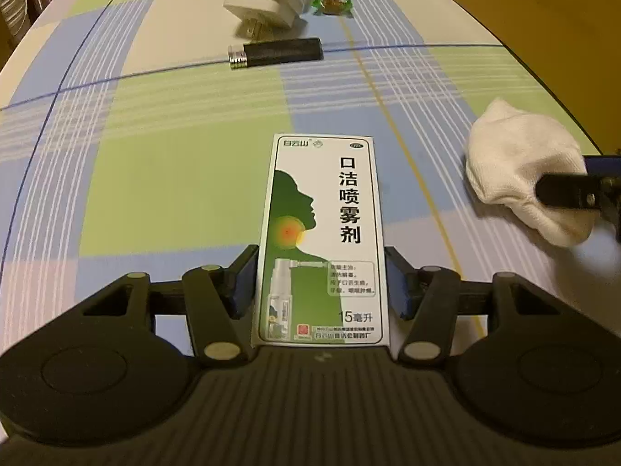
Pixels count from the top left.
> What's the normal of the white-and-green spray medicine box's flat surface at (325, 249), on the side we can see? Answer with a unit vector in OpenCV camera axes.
[-0.01, -0.47, -0.88]
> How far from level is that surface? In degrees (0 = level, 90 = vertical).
4 degrees
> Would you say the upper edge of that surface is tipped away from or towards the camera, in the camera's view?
Away
